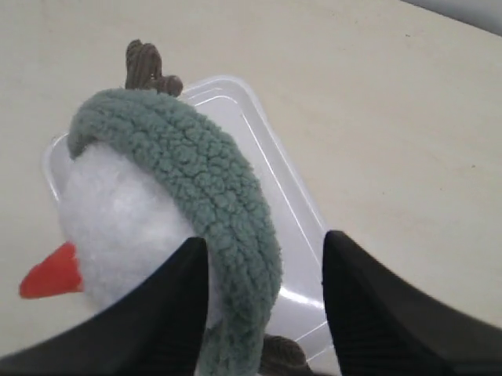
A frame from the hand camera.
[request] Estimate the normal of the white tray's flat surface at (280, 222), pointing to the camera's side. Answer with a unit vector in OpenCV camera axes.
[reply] [0.12, -0.23, -0.97]
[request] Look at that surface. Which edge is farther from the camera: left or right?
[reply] the right edge
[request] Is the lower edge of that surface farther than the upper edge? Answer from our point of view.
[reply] no
